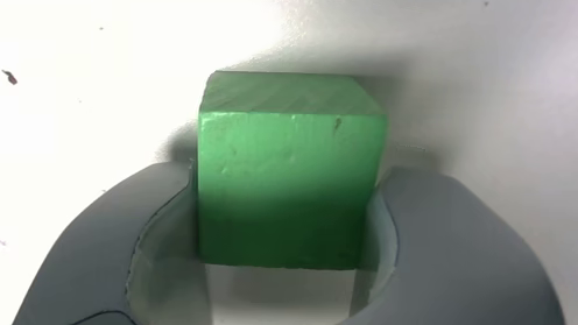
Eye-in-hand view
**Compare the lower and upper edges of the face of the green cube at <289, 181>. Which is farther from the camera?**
Lower

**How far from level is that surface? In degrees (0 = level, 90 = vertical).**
5 deg

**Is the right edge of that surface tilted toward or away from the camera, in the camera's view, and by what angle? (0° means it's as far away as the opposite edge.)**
Away by 4 deg

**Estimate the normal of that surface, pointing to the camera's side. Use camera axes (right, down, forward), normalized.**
(0.06, 0.32, -0.95)

